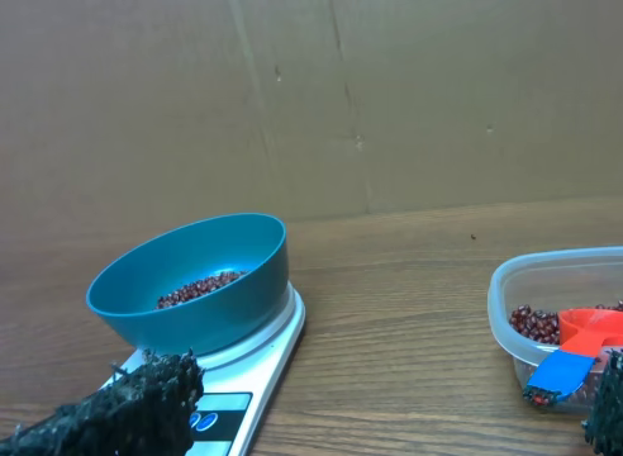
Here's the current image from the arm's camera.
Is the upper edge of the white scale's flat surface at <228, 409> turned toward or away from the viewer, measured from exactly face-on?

Away.

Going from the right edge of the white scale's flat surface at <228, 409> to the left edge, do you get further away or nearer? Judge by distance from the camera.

Further away.

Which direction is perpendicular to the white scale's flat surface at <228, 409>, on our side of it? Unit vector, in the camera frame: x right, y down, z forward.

[-0.23, -0.85, -0.48]

